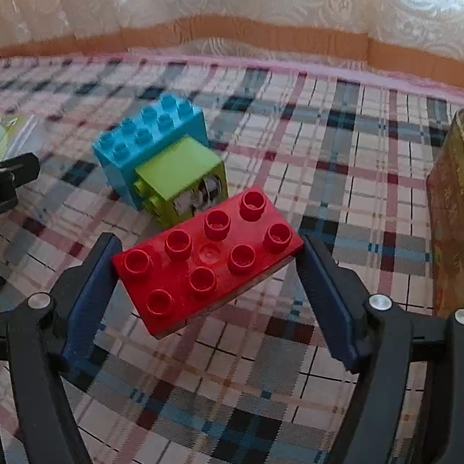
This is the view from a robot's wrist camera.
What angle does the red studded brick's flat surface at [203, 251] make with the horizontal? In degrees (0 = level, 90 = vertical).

15 degrees

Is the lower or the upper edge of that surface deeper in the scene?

upper

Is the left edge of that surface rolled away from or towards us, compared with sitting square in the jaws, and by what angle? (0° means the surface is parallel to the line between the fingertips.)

3 degrees towards

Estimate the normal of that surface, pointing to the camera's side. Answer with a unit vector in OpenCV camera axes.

(0.13, -0.39, -0.91)

